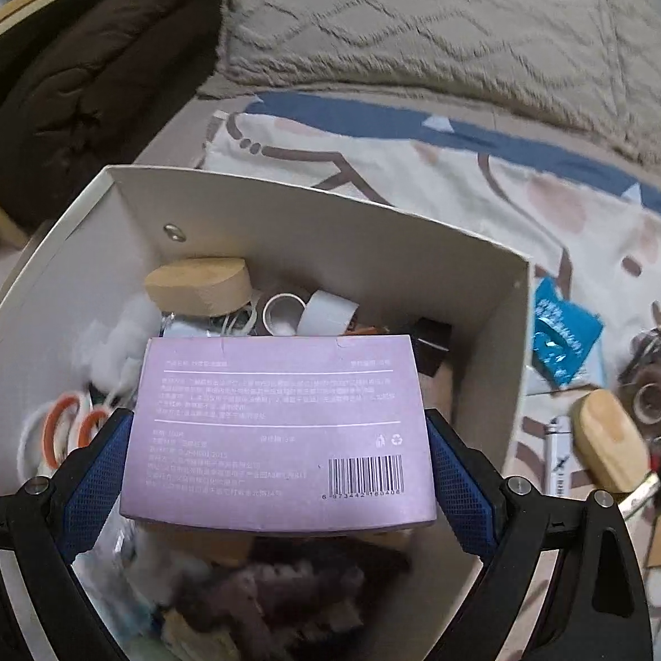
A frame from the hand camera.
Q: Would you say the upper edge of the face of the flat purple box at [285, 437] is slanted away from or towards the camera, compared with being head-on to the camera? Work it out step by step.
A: Normal (right, down, forward): [0.07, -0.54, -0.84]
Result: Away
